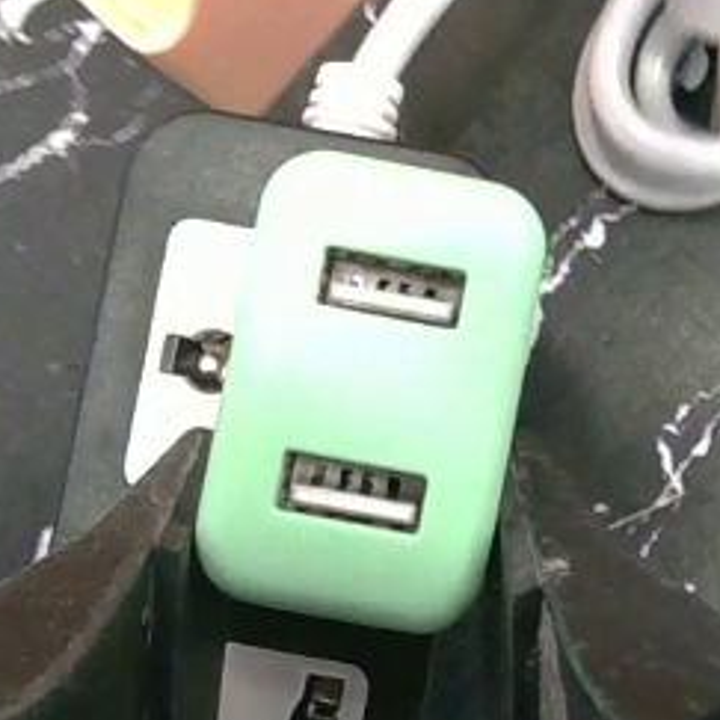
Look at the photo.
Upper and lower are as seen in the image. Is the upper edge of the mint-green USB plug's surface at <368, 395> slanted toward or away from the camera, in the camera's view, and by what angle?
14 degrees toward
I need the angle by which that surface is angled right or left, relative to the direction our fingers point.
4 degrees left
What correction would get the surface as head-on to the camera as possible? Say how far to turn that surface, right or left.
Turn it 5 degrees right
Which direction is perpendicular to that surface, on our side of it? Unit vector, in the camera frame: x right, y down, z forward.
(-0.09, 0.21, -0.97)
